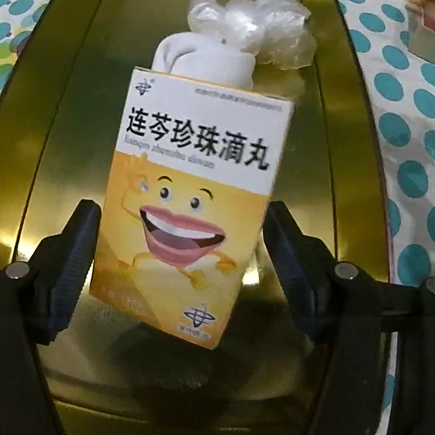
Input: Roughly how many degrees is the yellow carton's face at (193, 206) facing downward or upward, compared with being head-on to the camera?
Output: down by 13°
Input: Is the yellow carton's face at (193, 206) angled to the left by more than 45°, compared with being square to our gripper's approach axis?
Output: no
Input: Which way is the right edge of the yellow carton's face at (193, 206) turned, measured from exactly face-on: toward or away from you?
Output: toward
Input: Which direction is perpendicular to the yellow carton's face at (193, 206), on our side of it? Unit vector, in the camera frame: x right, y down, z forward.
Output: [-0.28, 0.25, -0.93]
